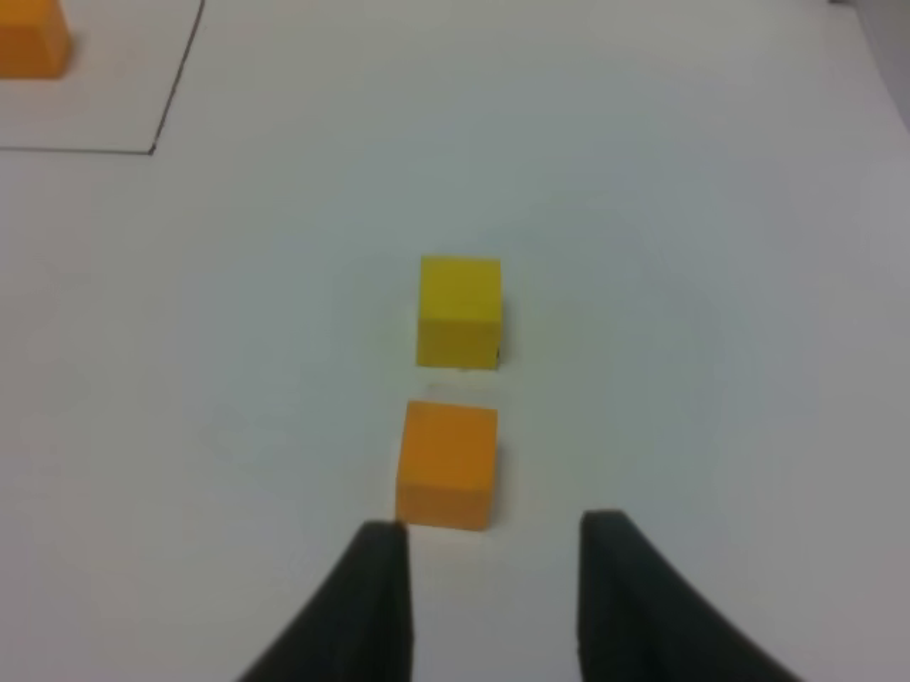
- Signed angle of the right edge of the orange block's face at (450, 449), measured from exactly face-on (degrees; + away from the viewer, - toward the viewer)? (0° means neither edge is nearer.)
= 4
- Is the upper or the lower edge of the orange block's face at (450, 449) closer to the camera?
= The lower edge.
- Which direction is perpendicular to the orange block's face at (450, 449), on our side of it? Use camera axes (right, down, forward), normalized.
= [0.07, -0.60, -0.80]
